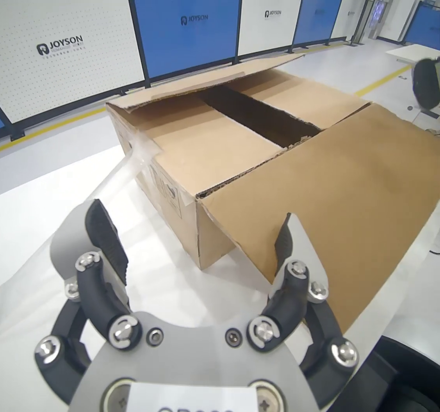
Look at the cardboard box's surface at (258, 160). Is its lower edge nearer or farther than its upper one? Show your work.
Normal (right, down, forward): [0.06, -0.62, -0.79]
Result: nearer
